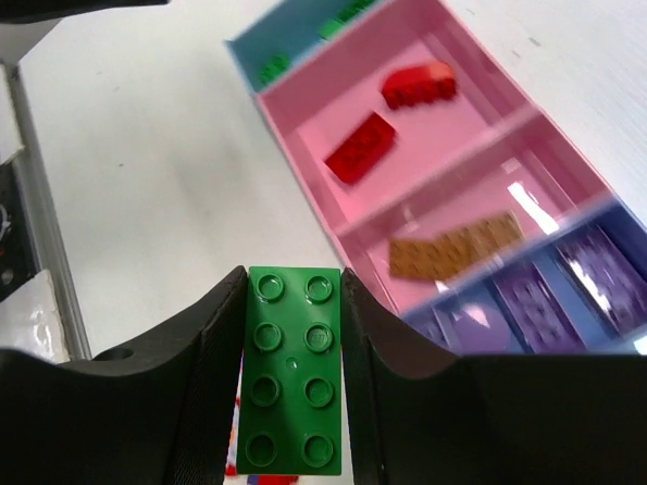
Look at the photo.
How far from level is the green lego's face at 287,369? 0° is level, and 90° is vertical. 25°.
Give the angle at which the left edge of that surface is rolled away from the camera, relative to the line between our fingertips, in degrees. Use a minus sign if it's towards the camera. -1
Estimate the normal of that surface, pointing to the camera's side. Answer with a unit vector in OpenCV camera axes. (0.05, -0.31, -0.95)
